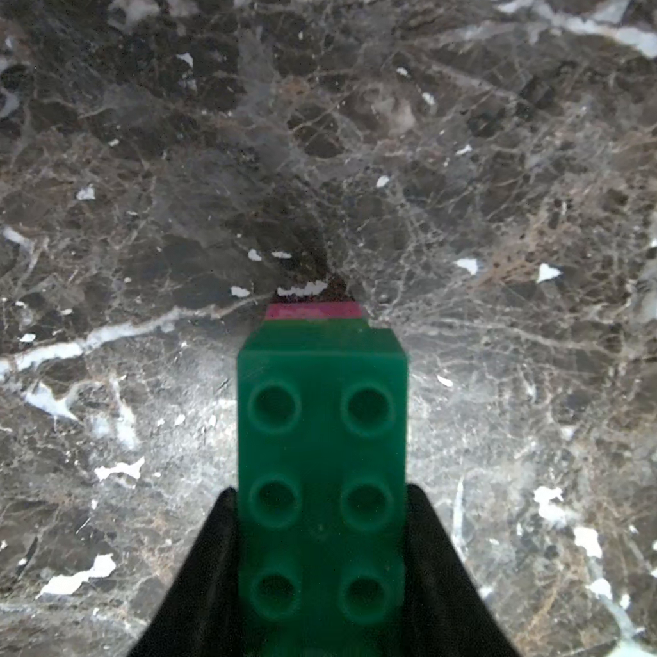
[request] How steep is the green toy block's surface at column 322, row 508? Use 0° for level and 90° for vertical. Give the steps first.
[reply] Normal (right, down, forward): x=0.02, y=0.20, z=-0.98
Up: x=0.05, y=0.27, z=-0.96
Result: 5 deg
